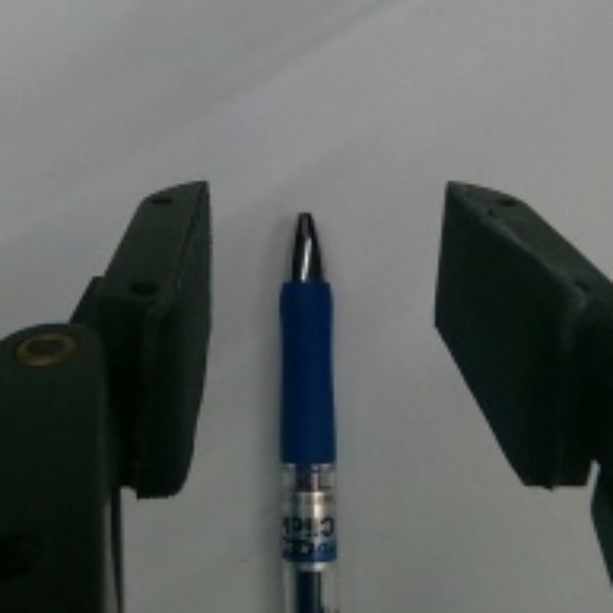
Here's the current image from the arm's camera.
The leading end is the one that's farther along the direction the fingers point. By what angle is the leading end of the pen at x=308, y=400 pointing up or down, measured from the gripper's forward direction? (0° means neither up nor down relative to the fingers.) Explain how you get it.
Ends: upper x=306, y=214; lower x=309, y=611
Axis, lower to upper (right, down, forward): [-0.01, -0.99, 0.10]
Fingers: [-0.04, -0.40, 0.92]
Result: Up by 60°
